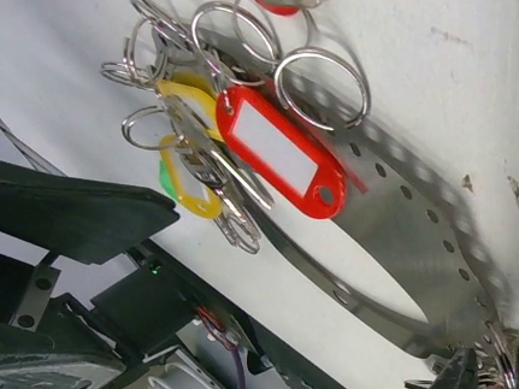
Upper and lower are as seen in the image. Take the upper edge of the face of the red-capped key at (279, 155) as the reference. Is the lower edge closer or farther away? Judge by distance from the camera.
farther away
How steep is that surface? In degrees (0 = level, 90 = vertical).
23 degrees
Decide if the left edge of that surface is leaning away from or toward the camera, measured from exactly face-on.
away
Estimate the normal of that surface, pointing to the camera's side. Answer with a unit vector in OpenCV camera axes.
(-0.72, 0.30, -0.63)
